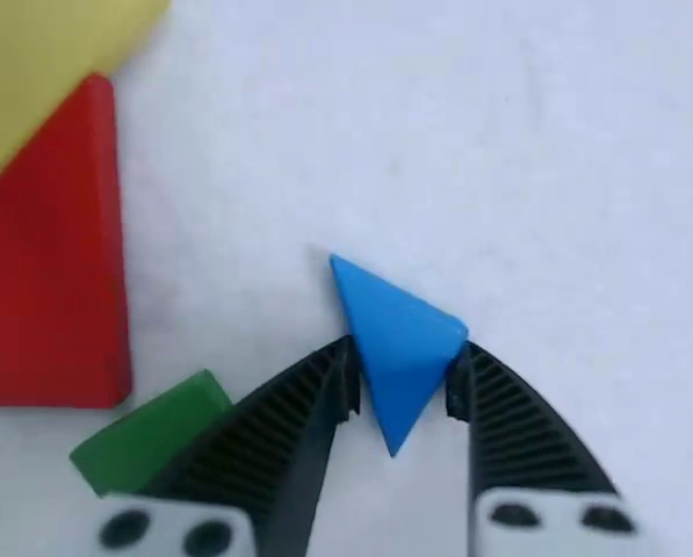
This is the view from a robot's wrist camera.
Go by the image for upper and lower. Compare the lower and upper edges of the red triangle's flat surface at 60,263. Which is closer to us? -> upper
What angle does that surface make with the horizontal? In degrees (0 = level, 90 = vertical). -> 2 deg
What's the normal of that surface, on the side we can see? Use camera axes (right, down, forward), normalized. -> (-0.04, 0.23, -0.97)
